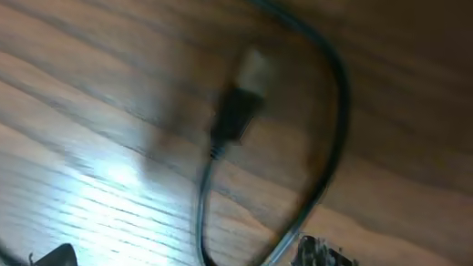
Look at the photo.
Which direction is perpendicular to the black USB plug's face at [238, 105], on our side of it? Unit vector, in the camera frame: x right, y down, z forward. (0.08, 0.18, -0.98)
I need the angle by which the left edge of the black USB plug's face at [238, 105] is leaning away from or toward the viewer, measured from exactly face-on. Toward by 5°
